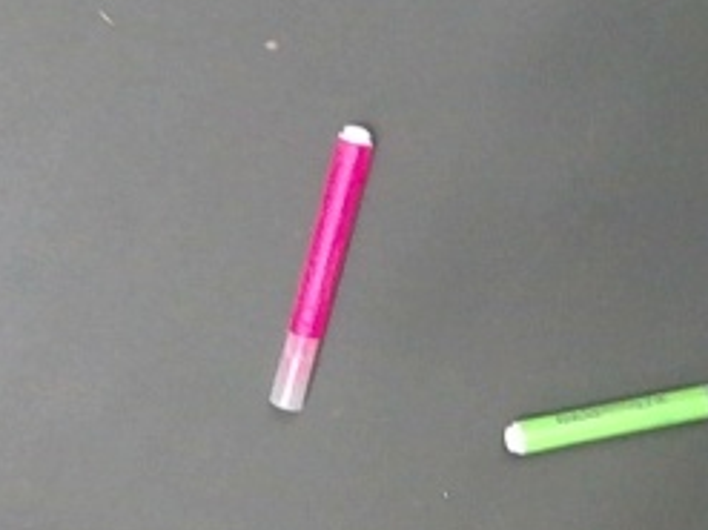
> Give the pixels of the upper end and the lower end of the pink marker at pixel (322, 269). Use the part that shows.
(360, 127) and (284, 410)
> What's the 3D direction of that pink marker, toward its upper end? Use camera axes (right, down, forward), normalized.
(0.26, -0.96, -0.10)
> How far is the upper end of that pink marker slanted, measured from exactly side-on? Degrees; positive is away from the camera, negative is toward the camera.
-6
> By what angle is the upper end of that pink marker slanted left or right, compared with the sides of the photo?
15° right
